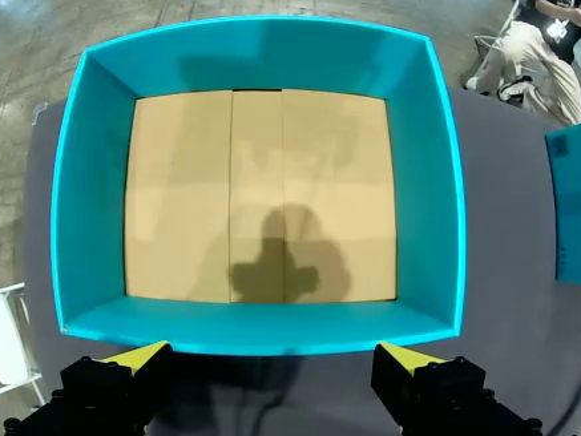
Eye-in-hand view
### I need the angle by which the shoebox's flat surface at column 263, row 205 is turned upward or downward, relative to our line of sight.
7° upward

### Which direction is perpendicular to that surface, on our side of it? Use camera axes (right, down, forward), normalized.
x=0.07, y=-0.07, z=-1.00

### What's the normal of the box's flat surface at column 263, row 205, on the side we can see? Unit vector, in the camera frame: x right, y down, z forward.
x=0.07, y=-0.07, z=-1.00

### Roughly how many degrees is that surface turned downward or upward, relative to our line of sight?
6° upward

